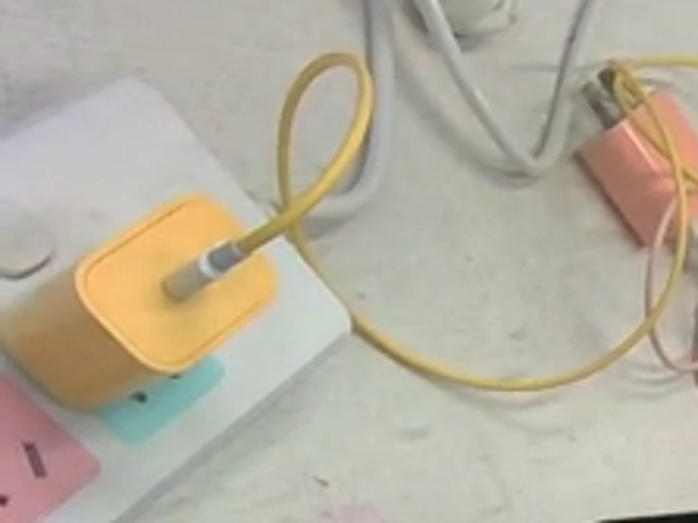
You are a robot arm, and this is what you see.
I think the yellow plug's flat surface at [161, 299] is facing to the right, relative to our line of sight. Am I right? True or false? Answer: True
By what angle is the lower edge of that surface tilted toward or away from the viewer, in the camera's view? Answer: Toward the viewer by 18 deg
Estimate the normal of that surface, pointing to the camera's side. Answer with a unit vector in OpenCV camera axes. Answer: x=0.50, y=-0.30, z=-0.81
